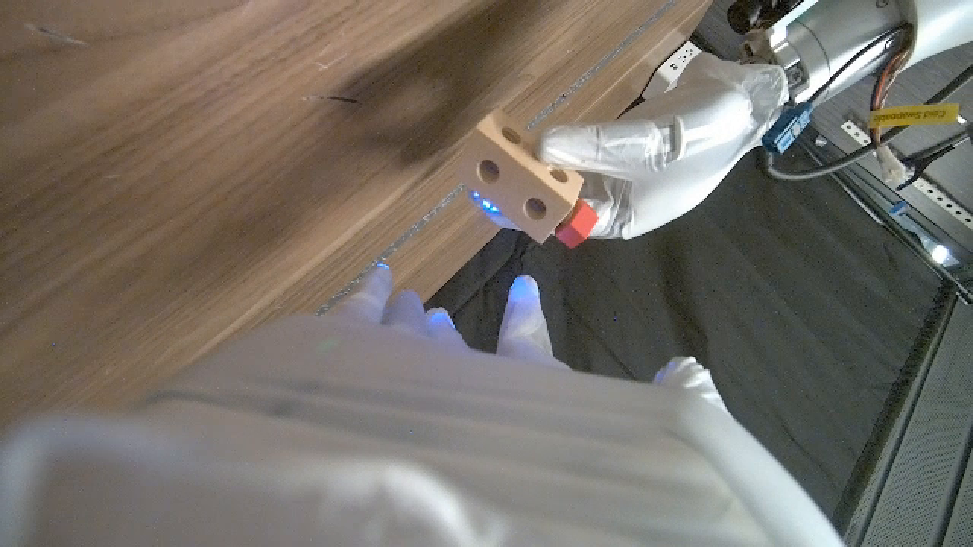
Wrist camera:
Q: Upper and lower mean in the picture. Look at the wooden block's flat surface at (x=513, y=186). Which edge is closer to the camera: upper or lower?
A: the upper edge
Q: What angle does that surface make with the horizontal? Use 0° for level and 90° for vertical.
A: 73°
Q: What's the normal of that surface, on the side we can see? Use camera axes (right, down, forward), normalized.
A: x=-0.35, y=0.58, z=-0.73
